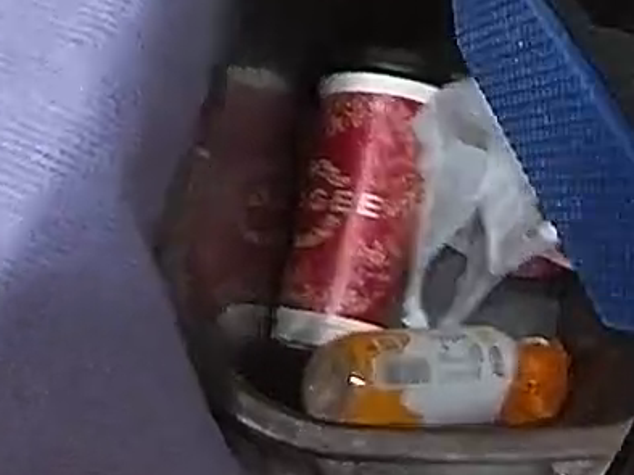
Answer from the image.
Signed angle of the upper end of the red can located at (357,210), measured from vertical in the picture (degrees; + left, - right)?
-10
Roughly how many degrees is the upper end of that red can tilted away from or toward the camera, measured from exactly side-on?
4 deg away.
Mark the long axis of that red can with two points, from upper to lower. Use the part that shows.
(380,69) and (329,349)
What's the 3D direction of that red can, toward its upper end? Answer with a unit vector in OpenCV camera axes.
[0.16, -0.99, 0.04]
